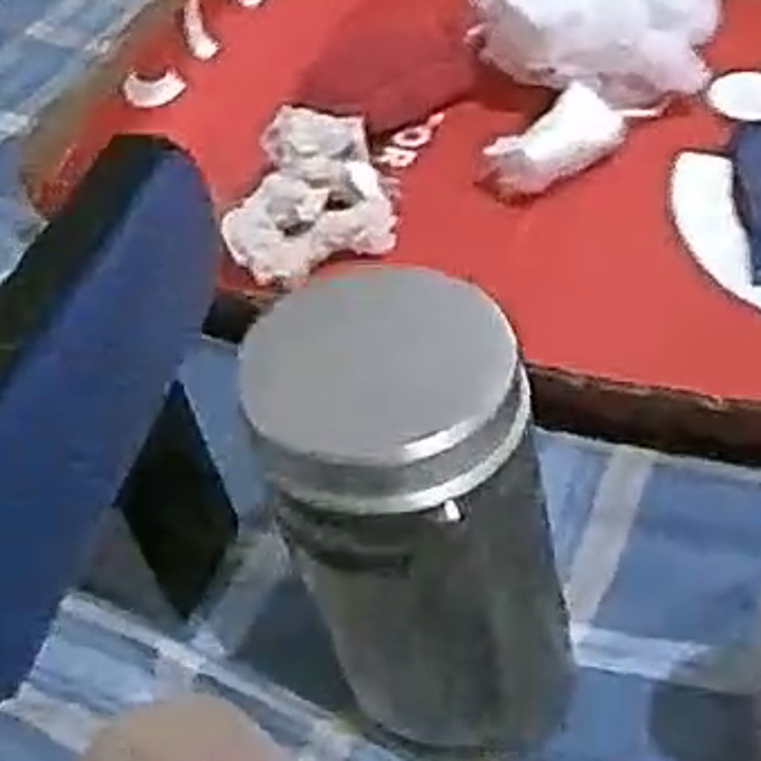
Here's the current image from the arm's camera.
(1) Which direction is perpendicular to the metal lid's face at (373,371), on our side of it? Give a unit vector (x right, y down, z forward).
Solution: (-0.16, -0.70, -0.70)
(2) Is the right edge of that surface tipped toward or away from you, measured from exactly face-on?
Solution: toward me
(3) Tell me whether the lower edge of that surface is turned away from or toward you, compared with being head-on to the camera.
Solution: toward me
